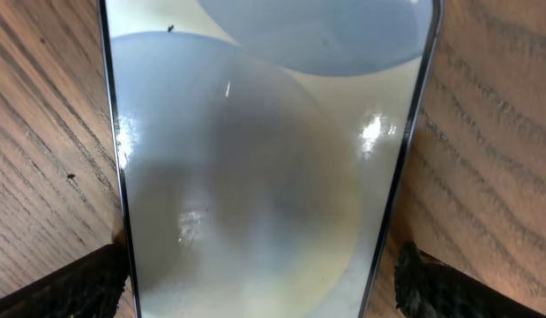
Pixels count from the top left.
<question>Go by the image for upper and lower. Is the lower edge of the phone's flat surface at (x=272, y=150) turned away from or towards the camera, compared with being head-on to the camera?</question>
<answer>Away.</answer>
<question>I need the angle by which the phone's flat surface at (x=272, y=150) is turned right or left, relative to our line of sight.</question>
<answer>Right by 2 degrees.</answer>
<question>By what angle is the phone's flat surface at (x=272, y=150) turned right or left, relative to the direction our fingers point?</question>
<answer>0 degrees.</answer>
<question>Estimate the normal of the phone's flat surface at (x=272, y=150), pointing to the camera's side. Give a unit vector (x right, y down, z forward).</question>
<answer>[0.03, 0.34, -0.94]</answer>
